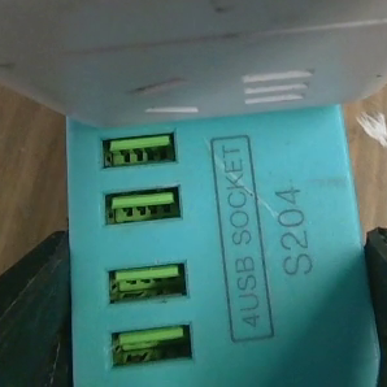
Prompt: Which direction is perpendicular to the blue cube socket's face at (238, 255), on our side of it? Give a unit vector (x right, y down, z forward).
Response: [-0.02, 0.00, -1.00]

